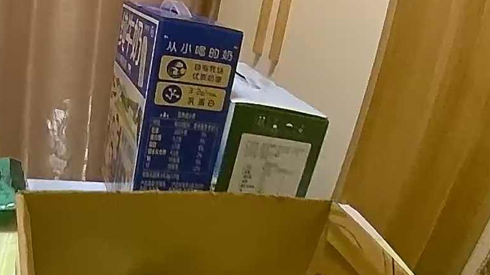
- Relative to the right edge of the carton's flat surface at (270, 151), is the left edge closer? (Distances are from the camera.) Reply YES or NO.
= YES
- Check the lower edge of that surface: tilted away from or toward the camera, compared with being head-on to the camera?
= Away.
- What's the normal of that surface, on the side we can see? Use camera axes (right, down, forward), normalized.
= (0.34, 0.35, -0.87)
